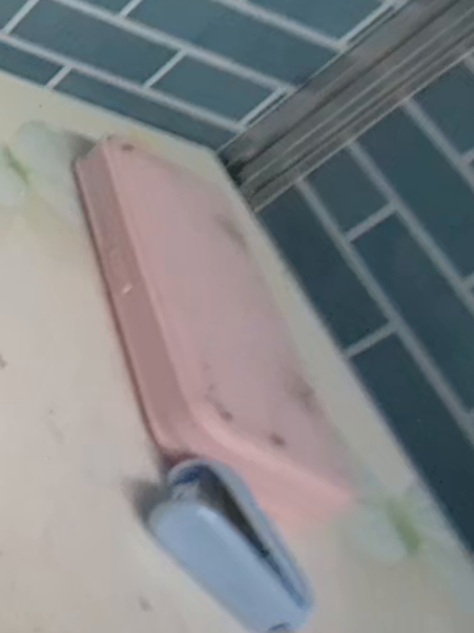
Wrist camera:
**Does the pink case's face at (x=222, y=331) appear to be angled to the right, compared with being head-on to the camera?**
yes

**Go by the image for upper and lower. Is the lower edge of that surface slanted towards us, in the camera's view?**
yes

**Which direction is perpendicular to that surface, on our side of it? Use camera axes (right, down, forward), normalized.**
[0.70, -0.57, -0.43]

